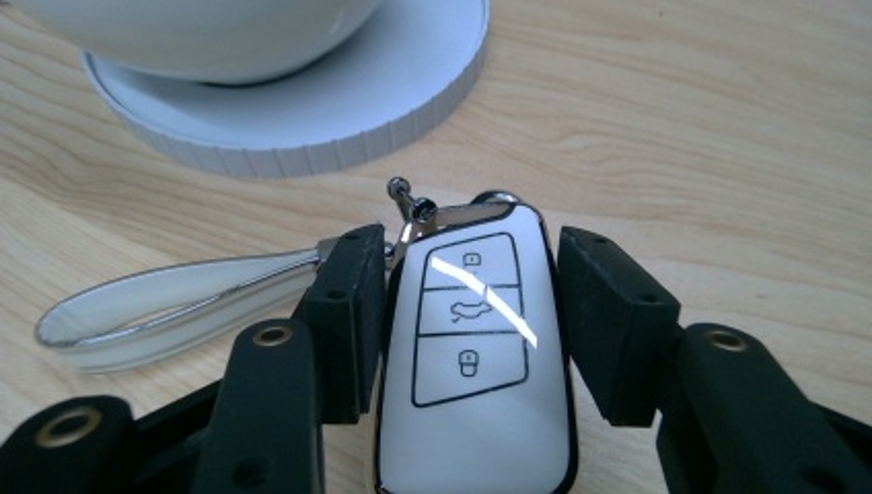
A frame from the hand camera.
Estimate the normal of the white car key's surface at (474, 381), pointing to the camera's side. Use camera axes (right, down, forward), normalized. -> [-0.05, -0.45, -0.89]
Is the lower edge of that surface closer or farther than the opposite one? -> Closer.
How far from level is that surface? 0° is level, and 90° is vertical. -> 5°.
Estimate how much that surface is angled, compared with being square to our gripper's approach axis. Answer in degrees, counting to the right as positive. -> -4
